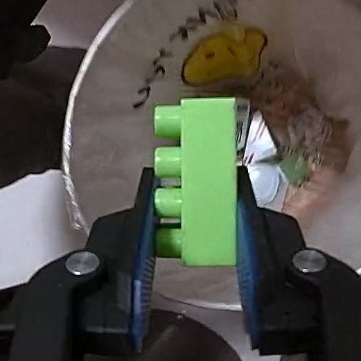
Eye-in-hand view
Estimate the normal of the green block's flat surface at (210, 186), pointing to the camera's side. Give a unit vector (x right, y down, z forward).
x=-0.12, y=0.03, z=-0.99
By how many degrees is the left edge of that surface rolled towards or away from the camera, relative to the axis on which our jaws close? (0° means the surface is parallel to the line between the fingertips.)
Away by 6°
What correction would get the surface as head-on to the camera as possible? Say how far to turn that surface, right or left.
Turn it right by 3°
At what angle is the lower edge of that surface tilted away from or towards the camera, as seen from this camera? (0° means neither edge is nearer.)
Away by 3°
